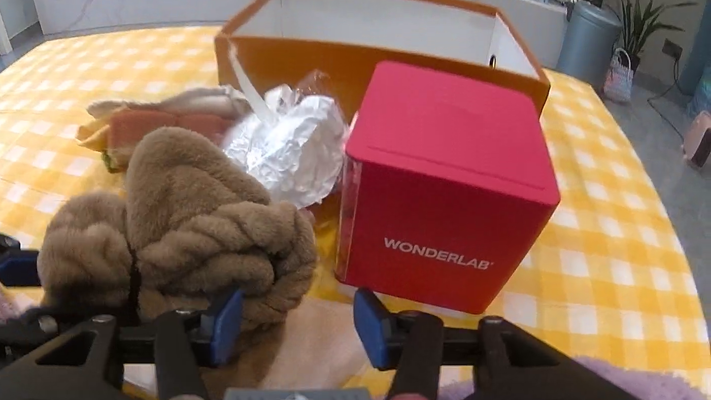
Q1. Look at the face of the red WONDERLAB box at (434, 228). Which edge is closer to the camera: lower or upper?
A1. The upper edge.

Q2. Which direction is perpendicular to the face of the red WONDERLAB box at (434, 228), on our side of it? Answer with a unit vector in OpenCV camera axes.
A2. x=-0.21, y=0.69, z=-0.70

